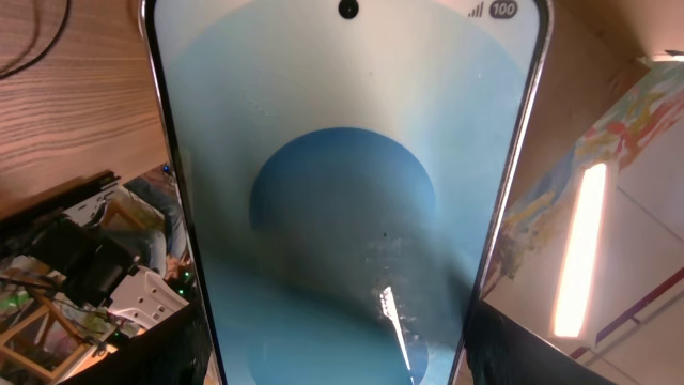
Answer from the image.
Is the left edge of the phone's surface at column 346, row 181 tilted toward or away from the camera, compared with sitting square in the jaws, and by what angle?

0 degrees

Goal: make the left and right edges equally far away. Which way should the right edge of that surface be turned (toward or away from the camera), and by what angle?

0 degrees

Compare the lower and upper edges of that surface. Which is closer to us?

upper

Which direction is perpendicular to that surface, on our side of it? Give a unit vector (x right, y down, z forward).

(-0.01, 0.41, -0.91)

